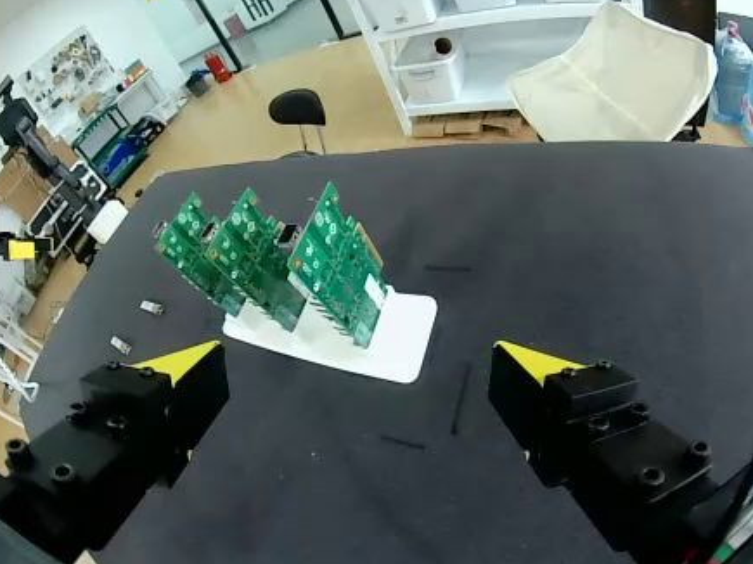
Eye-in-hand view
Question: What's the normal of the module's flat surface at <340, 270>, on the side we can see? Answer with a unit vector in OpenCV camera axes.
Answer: [0.88, 0.13, -0.46]

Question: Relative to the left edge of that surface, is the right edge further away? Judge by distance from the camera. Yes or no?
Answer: Yes

